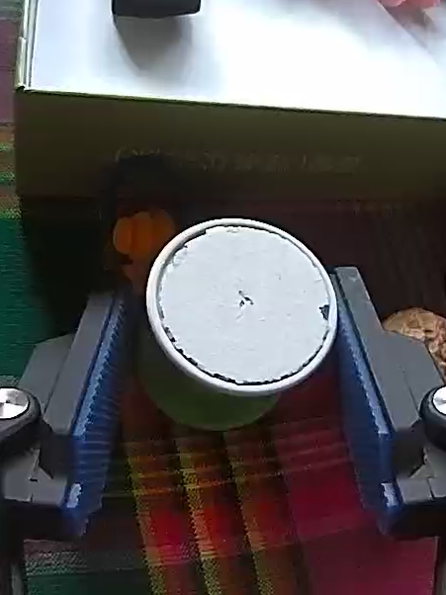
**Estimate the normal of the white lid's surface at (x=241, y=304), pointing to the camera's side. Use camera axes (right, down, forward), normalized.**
[0.17, -0.45, -0.88]

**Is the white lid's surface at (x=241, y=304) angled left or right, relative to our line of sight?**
Right.

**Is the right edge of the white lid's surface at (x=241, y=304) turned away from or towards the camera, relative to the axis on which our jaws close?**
Away.

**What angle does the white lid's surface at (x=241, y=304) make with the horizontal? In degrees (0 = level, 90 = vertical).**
6 degrees.

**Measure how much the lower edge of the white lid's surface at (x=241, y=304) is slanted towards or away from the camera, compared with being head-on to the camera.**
27 degrees towards.

